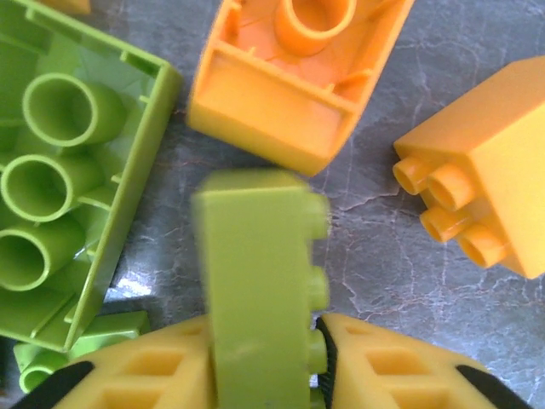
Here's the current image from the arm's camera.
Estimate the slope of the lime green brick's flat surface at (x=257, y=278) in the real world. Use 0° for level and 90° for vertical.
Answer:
1 deg.
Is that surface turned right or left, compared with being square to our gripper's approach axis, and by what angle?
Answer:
7 deg right.
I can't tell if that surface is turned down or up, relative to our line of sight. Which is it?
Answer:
Down.
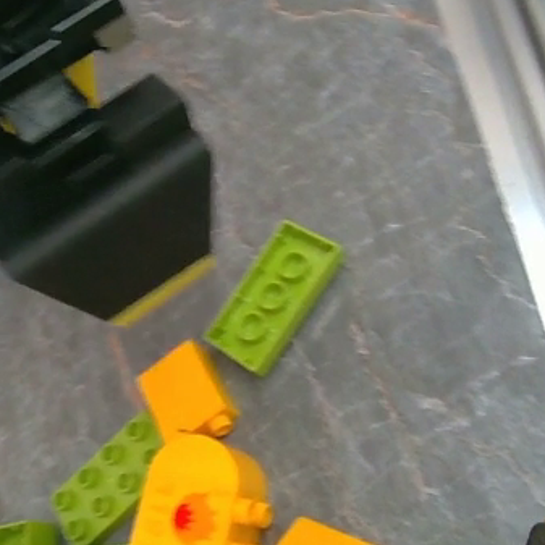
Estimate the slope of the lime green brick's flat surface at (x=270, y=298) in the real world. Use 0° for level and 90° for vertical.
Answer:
1 deg.
